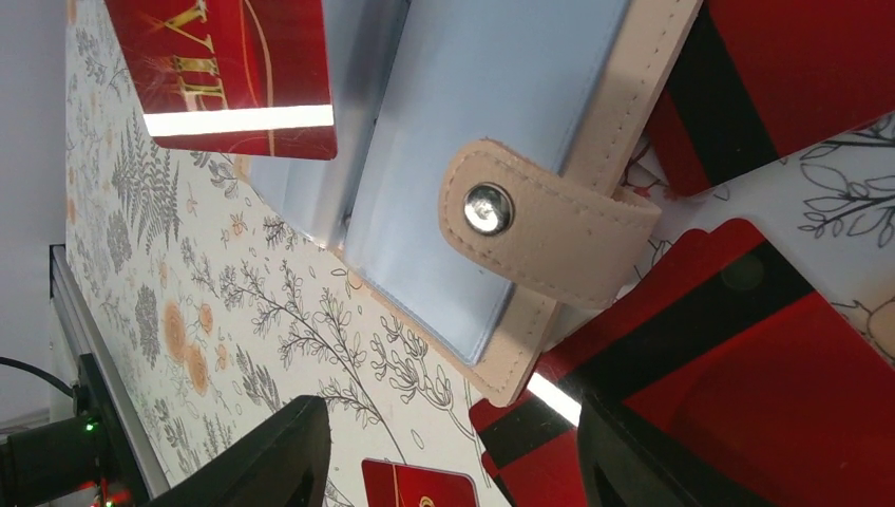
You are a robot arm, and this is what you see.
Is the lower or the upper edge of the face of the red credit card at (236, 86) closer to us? upper
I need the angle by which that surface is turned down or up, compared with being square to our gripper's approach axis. down by 5 degrees
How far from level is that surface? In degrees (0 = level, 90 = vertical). 44 degrees
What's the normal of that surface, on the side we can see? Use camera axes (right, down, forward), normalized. (-0.06, 0.50, -0.87)
